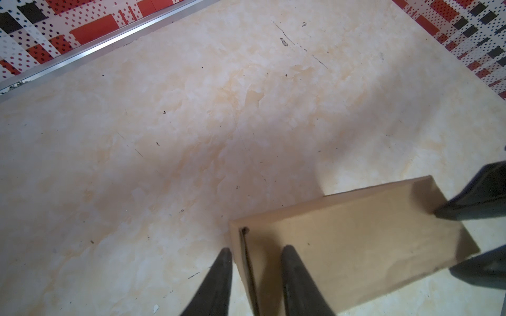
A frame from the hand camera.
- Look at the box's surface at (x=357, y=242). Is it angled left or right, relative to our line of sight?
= Right.
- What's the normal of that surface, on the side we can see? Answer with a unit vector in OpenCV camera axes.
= [0.14, -0.34, -0.93]
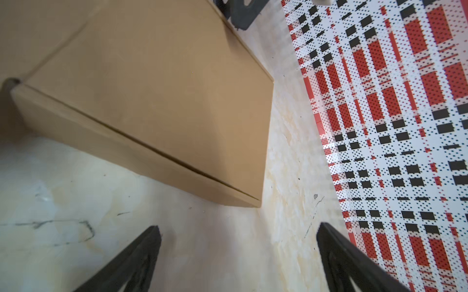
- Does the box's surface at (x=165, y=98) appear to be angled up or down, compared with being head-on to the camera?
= Up.
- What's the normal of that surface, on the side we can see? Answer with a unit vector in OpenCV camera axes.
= [0.69, -0.21, -0.69]
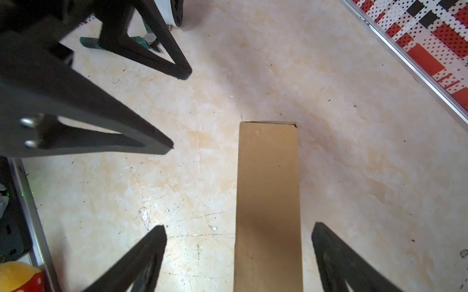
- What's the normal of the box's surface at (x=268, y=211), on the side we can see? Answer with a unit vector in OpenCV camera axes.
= [-0.06, -0.23, -0.97]
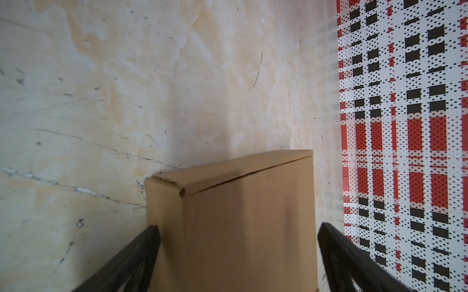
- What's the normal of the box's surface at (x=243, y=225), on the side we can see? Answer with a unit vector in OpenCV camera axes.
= [0.67, -0.01, -0.74]
